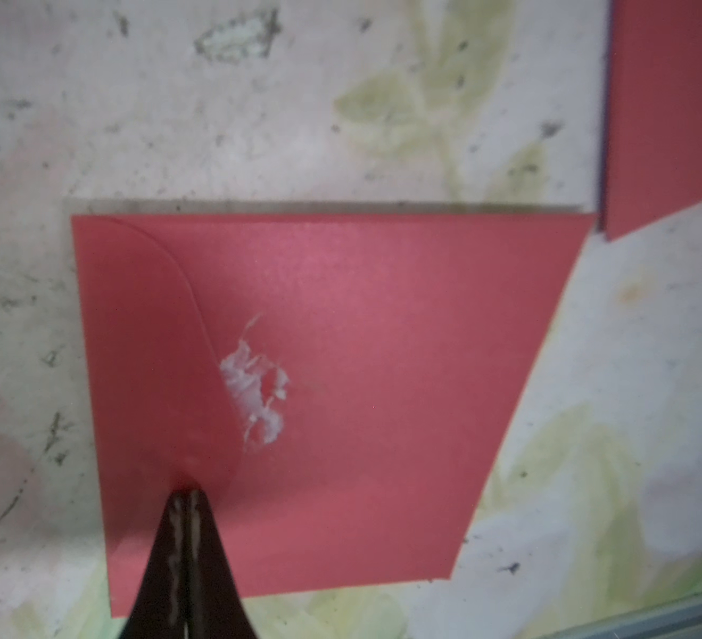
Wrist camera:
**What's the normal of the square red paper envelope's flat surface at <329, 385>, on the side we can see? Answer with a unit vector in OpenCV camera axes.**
[0.47, 0.37, -0.80]

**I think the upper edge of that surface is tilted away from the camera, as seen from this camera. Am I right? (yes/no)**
no

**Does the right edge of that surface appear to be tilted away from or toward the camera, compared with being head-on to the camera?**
away

